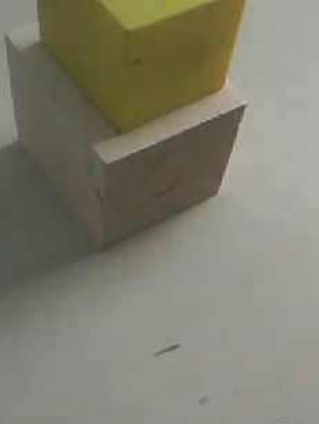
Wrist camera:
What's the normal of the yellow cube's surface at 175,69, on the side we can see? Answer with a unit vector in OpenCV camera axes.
x=0.55, y=0.73, z=-0.40
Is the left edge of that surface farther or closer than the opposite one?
closer
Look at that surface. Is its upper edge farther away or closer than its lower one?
closer
